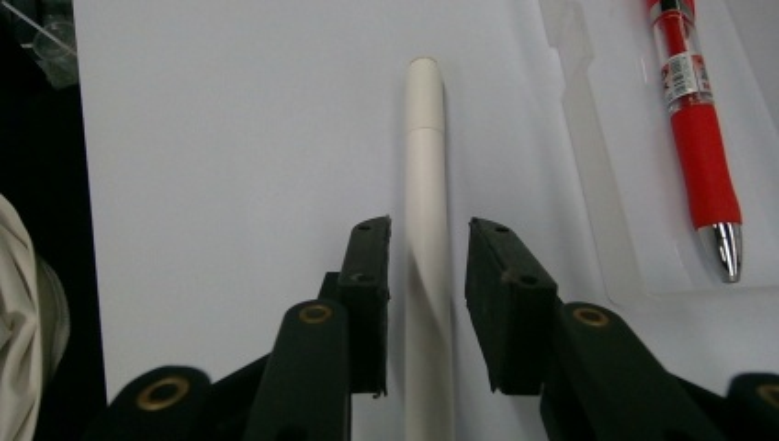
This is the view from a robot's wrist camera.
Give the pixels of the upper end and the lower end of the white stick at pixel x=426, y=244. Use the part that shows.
x=423, y=59 and x=429, y=440

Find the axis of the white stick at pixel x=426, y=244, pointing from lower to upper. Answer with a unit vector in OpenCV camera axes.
x=0.01, y=-0.97, z=0.26

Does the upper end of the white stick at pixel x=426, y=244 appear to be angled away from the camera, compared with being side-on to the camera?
Yes.

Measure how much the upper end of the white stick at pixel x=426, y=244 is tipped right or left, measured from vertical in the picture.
Left by 1 deg.

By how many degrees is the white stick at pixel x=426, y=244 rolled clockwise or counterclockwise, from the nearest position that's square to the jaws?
0 deg.

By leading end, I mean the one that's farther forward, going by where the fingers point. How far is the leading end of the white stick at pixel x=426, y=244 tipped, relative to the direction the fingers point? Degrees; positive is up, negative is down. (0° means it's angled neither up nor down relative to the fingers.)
57

